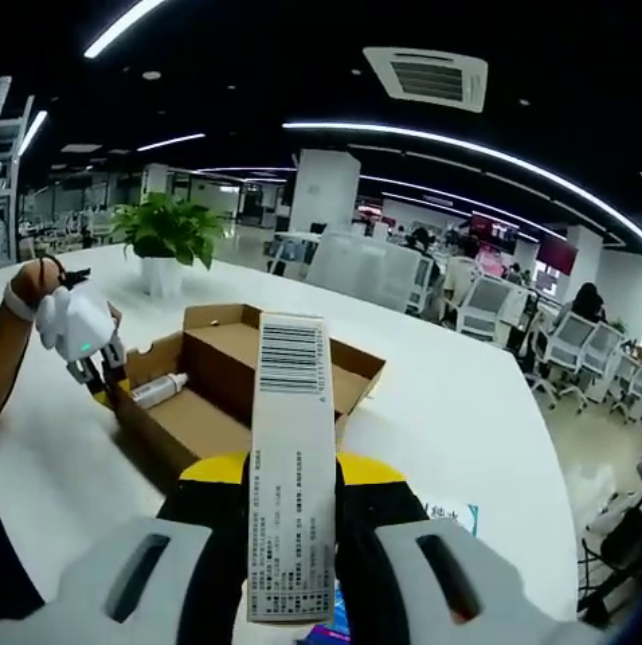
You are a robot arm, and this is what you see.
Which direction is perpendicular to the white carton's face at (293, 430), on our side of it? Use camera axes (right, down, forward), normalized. (0.26, -0.49, -0.83)
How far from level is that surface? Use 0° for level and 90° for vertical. 37°
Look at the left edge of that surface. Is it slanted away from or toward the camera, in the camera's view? Toward
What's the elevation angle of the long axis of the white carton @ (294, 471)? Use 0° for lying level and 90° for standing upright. 35°
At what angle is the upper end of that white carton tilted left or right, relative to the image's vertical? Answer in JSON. {"direction": "none", "degrees": 0}
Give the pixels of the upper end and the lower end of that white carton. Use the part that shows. (291, 312) and (293, 624)
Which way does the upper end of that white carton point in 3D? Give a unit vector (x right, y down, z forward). (-0.07, -0.85, 0.52)
